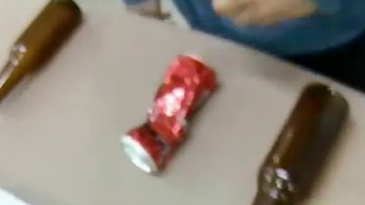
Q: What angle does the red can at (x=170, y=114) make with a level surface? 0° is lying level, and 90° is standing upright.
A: 1 degree
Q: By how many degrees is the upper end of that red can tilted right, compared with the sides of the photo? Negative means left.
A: 33
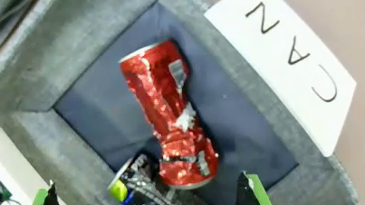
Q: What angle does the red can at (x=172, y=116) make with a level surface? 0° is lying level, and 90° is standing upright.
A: 2 degrees
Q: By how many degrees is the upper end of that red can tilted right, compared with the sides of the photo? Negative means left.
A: -20
